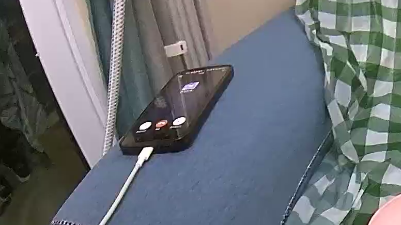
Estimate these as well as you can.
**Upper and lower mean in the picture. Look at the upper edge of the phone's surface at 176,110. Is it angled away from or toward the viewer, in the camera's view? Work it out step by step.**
Normal (right, down, forward): x=-0.23, y=-0.86, z=-0.46
Result: away

